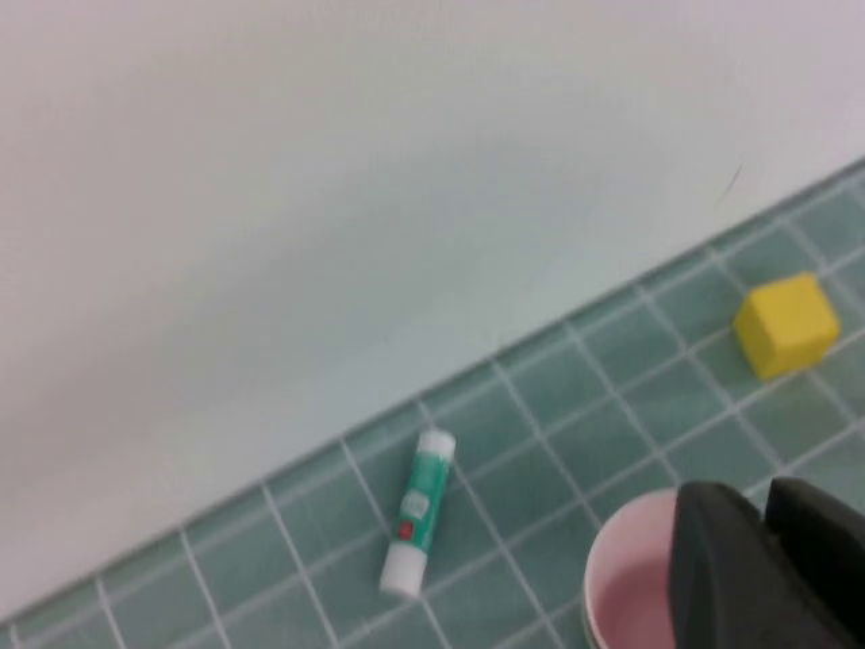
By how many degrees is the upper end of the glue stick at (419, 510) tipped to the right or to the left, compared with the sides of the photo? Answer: Right by 14 degrees.
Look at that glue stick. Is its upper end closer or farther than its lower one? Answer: Farther.
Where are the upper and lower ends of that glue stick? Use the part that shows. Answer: (439, 430) and (397, 594)
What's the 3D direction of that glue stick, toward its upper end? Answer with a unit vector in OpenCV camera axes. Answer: (0.24, -0.84, 0.48)
